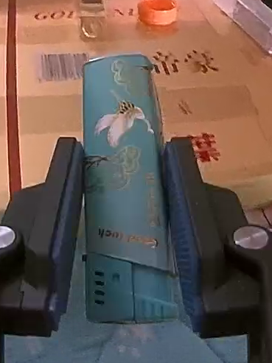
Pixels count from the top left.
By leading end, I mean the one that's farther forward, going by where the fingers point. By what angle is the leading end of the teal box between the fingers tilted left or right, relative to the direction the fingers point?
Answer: left by 4°
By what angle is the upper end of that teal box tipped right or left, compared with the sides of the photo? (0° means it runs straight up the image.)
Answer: left by 4°
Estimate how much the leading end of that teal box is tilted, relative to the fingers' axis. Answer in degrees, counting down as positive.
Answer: -37
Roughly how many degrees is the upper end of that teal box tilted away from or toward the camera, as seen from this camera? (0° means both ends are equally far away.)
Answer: away from the camera by 20°
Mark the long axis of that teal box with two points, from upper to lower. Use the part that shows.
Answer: x=116, y=55 and x=134, y=323
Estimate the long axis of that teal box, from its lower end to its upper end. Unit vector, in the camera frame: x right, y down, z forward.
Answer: (-0.07, -0.94, 0.33)
